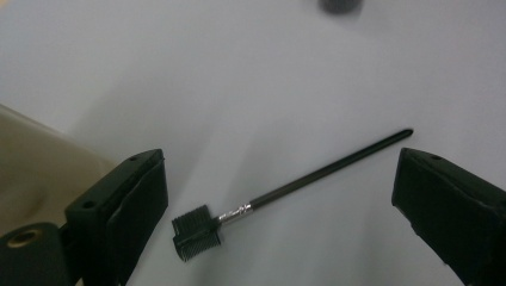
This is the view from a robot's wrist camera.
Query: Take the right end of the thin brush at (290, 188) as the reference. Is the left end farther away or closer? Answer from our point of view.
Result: Closer.
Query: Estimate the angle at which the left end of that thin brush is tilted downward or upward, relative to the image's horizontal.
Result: 25 degrees downward.
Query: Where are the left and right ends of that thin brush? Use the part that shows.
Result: (173, 242) and (412, 130)
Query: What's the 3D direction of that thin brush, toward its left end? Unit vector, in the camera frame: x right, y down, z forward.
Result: x=-0.91, y=0.40, z=-0.10
